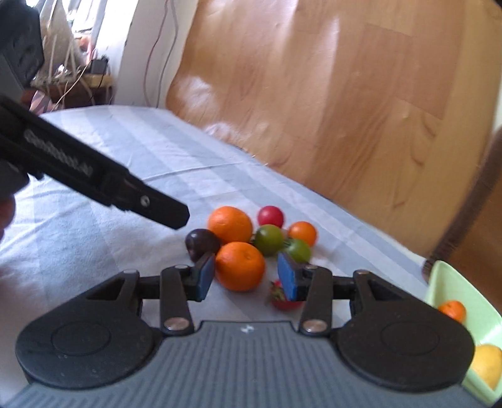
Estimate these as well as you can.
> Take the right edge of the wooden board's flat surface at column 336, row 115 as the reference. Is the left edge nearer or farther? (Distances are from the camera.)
Farther
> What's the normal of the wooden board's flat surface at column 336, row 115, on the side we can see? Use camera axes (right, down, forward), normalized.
(-0.61, 0.21, -0.76)
